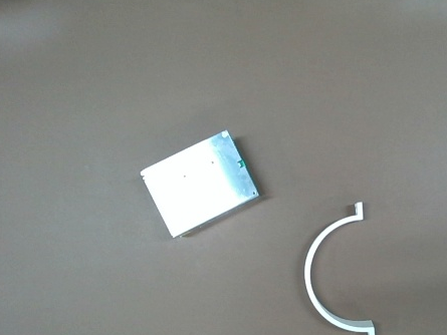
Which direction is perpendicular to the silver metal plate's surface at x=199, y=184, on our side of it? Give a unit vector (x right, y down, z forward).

[-0.16, -0.12, -0.98]

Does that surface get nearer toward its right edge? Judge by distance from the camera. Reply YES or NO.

YES

